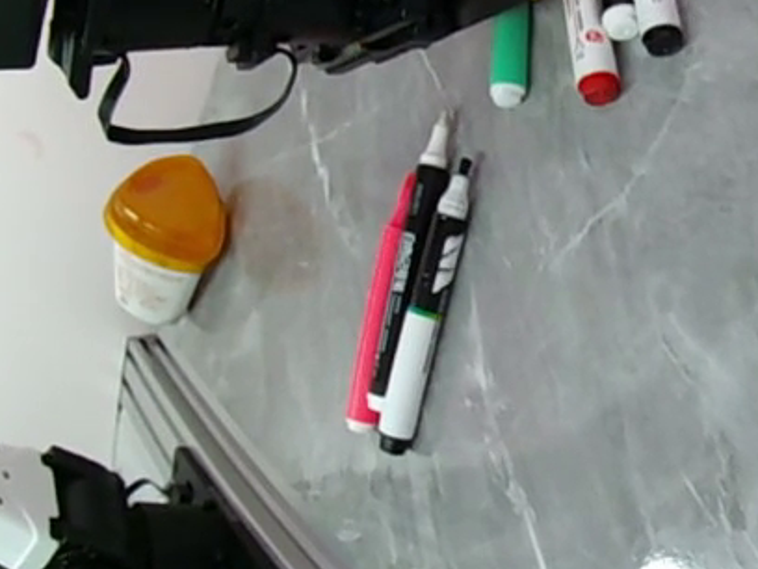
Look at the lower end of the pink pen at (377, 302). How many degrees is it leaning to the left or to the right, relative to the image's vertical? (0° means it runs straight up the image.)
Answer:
13° left
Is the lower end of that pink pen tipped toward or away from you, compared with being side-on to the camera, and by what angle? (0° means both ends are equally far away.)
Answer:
2° away
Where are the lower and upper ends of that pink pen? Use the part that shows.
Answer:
(351, 431) and (409, 172)
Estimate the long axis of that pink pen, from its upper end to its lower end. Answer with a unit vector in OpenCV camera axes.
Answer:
[-0.23, 0.97, 0.01]
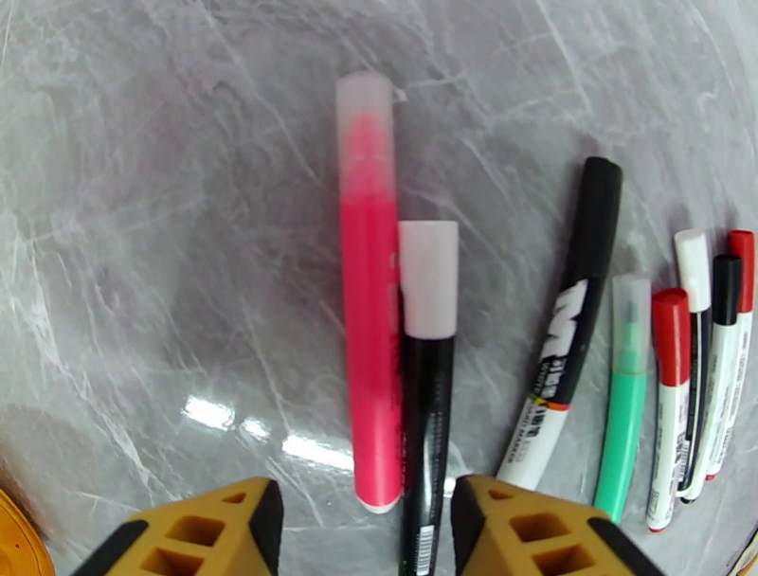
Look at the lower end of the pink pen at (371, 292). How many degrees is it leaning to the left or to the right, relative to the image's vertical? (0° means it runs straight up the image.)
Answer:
2° right
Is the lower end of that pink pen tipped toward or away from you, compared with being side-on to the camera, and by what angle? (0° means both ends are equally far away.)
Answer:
9° away
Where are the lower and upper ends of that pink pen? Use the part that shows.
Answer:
(379, 512) and (363, 72)
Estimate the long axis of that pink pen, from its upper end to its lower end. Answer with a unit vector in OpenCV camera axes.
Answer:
[0.03, 0.99, 0.11]
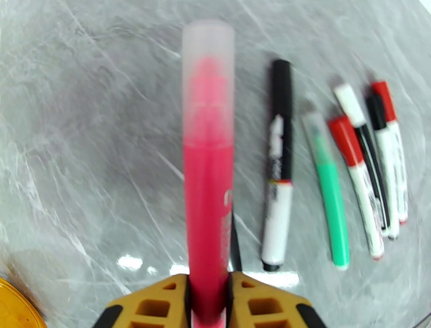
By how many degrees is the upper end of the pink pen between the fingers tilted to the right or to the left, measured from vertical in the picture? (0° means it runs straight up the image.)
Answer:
0°
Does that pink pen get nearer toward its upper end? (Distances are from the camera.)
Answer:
Yes
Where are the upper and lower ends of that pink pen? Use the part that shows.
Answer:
(208, 20) and (209, 326)
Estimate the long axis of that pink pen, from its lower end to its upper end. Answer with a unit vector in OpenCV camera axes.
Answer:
[0.01, -0.97, -0.23]
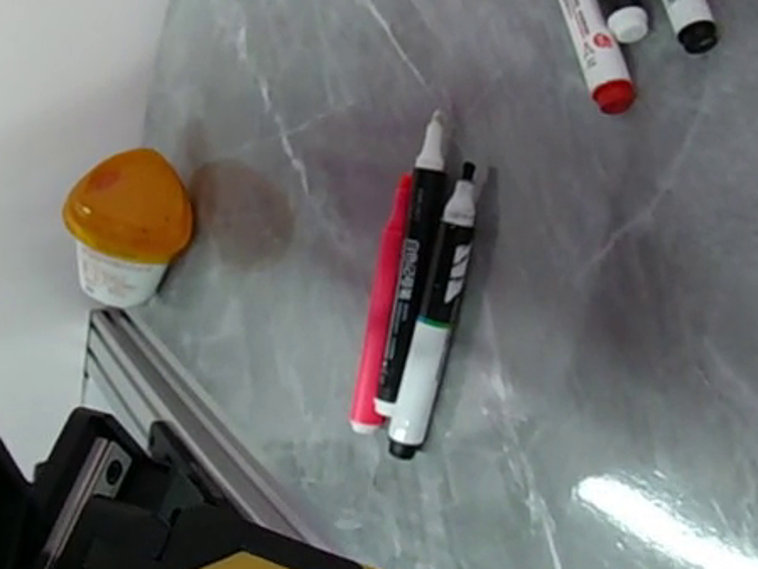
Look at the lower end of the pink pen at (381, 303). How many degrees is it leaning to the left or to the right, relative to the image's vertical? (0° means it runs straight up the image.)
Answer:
11° left
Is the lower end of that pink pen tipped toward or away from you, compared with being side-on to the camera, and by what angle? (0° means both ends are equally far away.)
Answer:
8° away
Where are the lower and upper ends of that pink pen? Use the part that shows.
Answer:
(356, 432) and (404, 174)
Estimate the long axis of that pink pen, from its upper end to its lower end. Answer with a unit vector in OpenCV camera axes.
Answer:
[-0.18, 0.98, 0.11]
